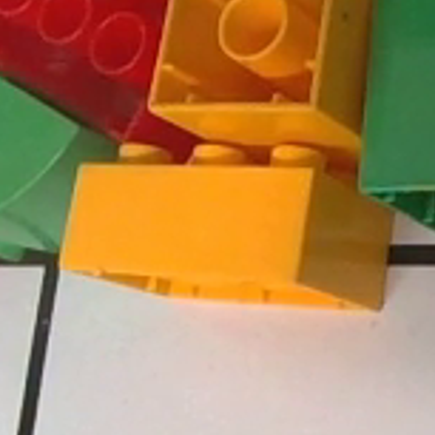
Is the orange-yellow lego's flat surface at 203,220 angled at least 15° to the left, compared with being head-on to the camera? yes
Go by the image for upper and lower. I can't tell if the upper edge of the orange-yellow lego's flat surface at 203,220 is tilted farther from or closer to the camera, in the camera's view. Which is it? farther
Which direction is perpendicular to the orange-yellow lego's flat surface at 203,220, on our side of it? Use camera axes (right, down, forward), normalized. x=-0.55, y=-0.18, z=-0.82
